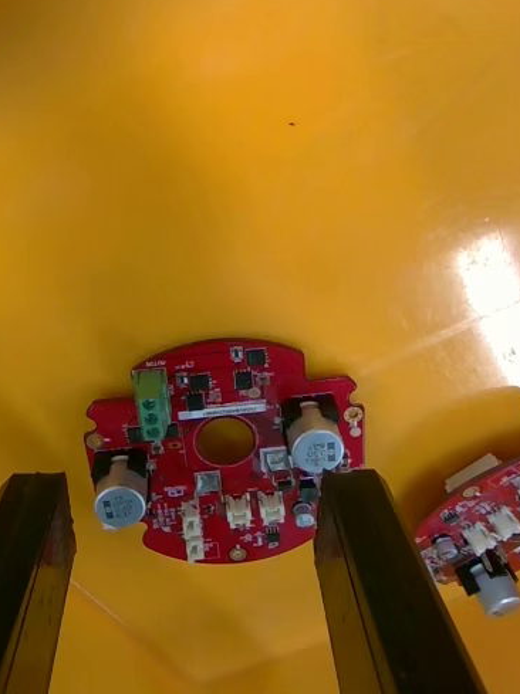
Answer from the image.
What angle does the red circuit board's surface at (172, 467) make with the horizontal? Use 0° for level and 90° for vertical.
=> 8 deg.
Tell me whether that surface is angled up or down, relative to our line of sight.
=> Down.
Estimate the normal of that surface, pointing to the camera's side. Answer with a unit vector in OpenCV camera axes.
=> (0.10, 0.52, -0.85)
